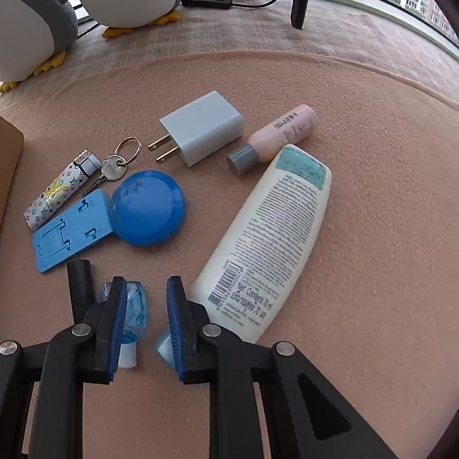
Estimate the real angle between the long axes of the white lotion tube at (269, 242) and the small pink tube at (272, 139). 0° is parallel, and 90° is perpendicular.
27°
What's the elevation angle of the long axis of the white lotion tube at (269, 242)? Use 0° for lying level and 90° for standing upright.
1°
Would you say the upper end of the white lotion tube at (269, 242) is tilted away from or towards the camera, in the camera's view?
Away
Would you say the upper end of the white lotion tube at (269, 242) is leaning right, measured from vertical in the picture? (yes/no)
Yes
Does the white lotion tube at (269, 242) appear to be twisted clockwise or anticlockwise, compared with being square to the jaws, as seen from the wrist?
Clockwise
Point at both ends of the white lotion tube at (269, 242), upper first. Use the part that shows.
(310, 153) and (217, 325)
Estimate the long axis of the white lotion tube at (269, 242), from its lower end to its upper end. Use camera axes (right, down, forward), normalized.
(0.51, -0.83, 0.21)
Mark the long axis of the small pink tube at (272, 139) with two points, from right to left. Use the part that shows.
(314, 111) and (230, 168)
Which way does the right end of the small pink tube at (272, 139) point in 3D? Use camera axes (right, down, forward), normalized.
(0.84, -0.54, 0.05)
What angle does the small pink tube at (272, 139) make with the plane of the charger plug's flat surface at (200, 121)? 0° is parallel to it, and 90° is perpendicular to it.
4°
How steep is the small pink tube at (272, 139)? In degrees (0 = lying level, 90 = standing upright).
3°
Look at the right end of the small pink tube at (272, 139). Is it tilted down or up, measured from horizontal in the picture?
Up
